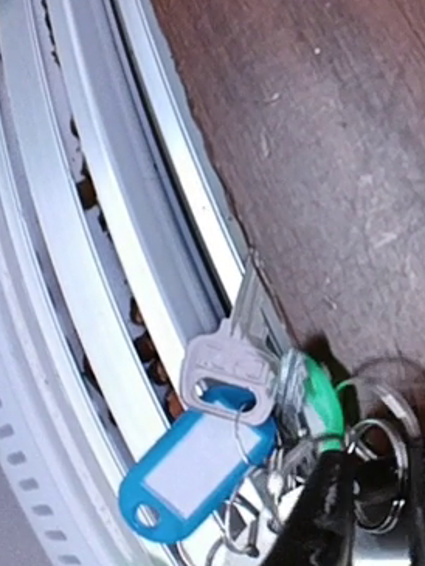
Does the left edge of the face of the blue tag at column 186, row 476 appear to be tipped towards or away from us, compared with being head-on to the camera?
away from us
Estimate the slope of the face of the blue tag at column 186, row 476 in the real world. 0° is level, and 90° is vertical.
26 degrees
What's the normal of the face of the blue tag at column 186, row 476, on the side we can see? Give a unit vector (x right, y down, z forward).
[-0.25, -0.09, -0.96]
